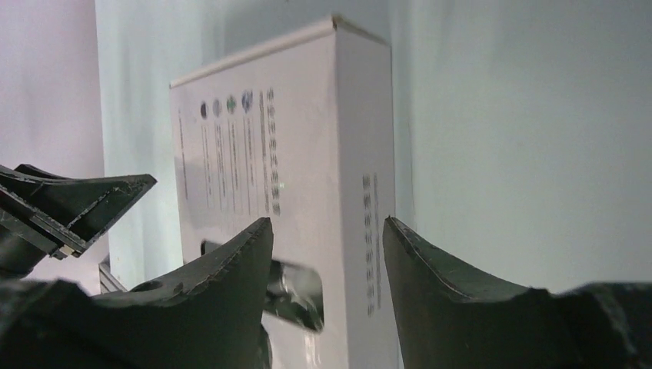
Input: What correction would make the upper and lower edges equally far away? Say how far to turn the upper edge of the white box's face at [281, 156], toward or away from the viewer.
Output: Turn it away from the viewer by 4°.
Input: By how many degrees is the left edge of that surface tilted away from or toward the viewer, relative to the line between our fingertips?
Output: Away from the viewer by 40°.
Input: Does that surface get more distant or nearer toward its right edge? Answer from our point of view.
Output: Nearer.
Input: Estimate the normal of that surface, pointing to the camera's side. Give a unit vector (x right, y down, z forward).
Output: (-0.65, 0.11, -0.75)
